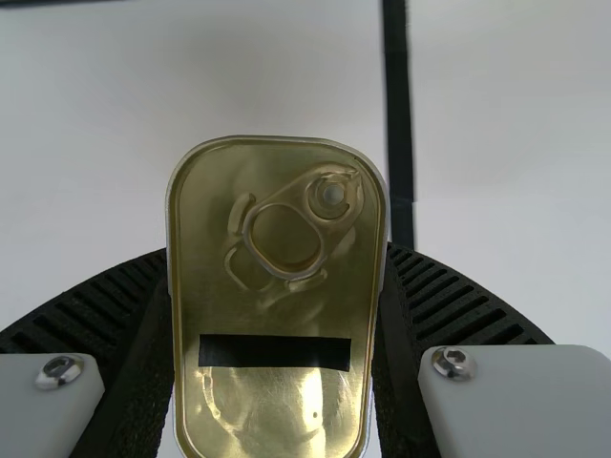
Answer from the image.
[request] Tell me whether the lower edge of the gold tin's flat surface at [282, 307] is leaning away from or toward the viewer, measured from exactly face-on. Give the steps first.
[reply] Normal (right, down, forward): [0.04, 0.13, -0.99]
Result: Away from the viewer.
